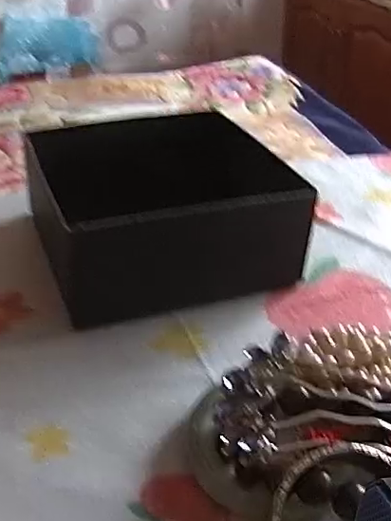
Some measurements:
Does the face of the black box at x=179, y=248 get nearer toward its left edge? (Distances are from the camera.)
yes
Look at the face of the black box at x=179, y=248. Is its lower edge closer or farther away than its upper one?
farther away
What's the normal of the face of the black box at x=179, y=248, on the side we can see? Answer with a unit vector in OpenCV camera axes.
(0.39, 0.54, -0.75)
